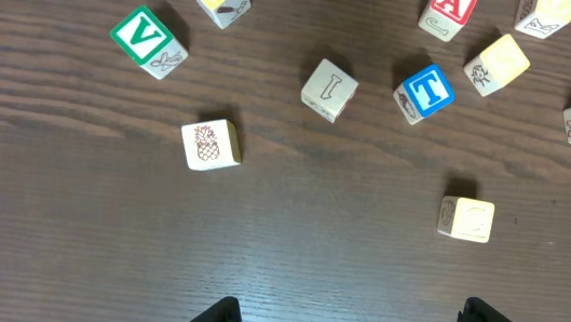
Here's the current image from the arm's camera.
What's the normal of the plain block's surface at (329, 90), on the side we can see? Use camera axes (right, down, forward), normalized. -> (-0.09, -0.07, -0.99)
